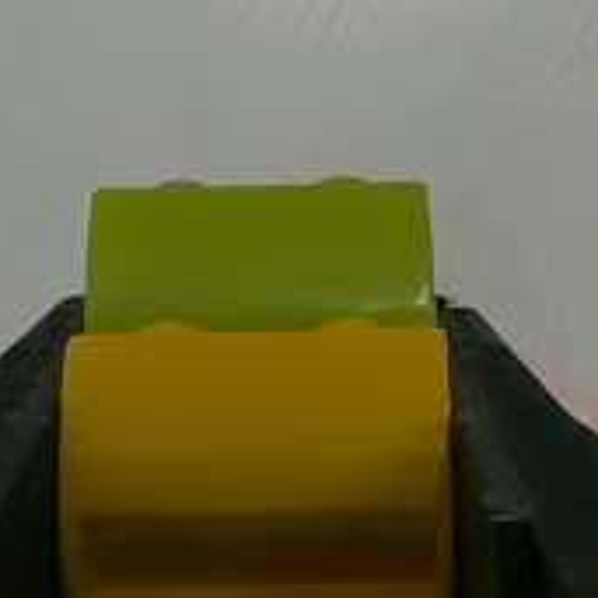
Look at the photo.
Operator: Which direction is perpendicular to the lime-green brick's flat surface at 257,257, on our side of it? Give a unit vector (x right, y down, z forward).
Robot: [-0.01, -0.44, -0.90]
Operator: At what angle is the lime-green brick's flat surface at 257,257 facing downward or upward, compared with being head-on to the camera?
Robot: 28 degrees upward
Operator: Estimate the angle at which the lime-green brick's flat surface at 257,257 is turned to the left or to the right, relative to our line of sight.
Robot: 2 degrees to the left
